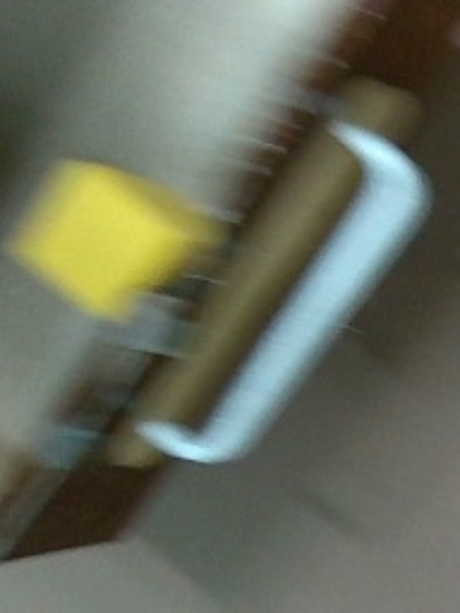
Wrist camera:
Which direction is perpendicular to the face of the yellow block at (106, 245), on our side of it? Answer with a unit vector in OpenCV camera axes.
x=-0.60, y=-0.09, z=-0.80

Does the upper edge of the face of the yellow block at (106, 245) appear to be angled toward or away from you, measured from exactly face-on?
Away.

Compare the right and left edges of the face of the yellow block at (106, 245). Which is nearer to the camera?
Right.

